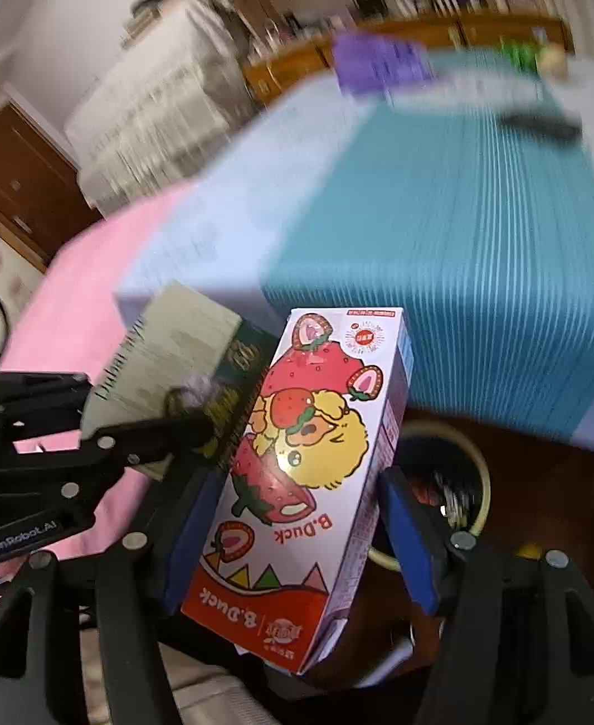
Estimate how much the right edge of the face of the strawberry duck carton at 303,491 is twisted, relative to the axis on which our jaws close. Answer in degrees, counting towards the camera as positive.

21

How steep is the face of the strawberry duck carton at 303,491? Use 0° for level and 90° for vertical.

5°.

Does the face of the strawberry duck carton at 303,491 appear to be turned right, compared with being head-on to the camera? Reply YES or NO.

NO

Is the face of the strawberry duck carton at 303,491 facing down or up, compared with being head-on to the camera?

Up.

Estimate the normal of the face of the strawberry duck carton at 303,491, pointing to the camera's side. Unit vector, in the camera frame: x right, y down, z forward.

x=-0.36, y=-0.52, z=-0.77

